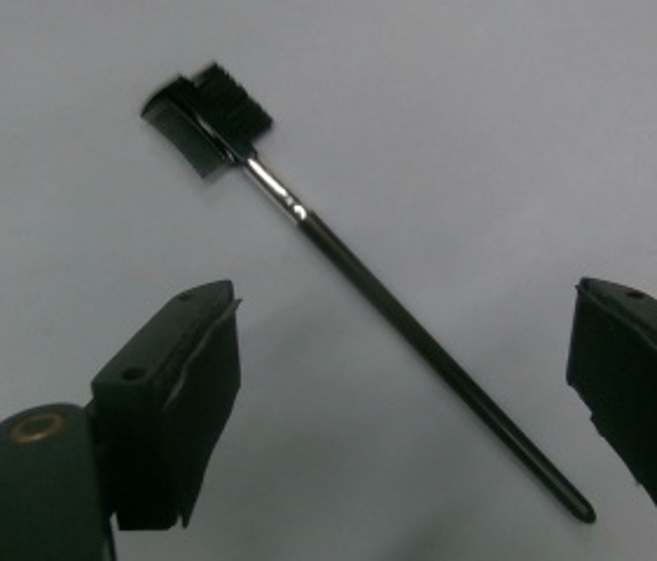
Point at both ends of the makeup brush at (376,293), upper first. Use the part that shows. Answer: (172,78) and (592,520)
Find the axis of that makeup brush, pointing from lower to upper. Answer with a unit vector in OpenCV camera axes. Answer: [-0.69, -0.72, 0.01]
